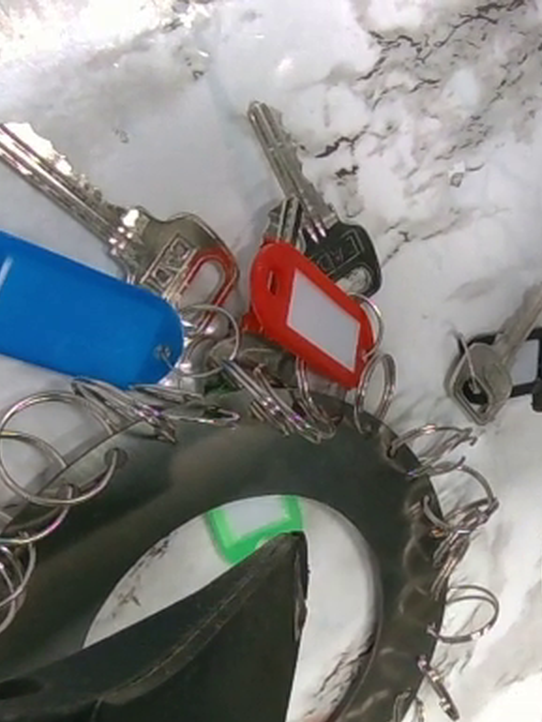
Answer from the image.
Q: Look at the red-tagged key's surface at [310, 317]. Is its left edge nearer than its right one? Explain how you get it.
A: Normal (right, down, forward): [0.79, -0.09, -0.60]
Result: yes
